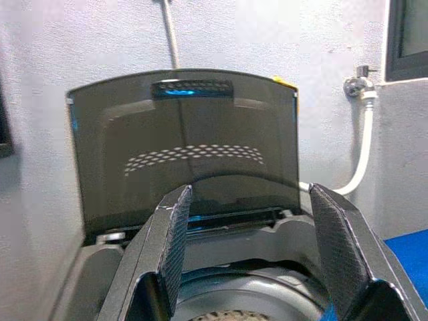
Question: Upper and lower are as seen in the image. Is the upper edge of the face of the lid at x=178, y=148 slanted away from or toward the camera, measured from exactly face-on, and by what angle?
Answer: Toward by 6 deg

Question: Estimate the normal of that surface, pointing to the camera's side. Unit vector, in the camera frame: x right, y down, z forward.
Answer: (0.24, 0.14, -0.96)

